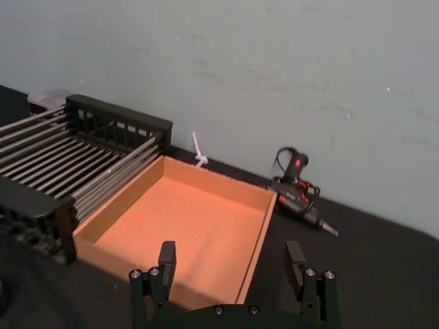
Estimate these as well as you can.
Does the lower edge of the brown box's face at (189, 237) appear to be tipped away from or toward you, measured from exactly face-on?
toward
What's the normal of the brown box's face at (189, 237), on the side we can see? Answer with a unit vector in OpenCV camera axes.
[0.13, -0.84, -0.53]
